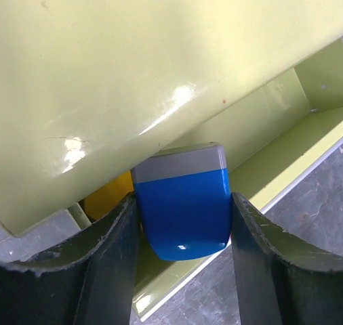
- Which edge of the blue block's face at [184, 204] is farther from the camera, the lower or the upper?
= lower
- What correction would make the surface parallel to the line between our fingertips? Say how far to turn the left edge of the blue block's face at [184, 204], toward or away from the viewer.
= turn it away from the viewer by 2°
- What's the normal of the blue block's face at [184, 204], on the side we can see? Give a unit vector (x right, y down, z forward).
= [-0.02, 0.19, -0.98]
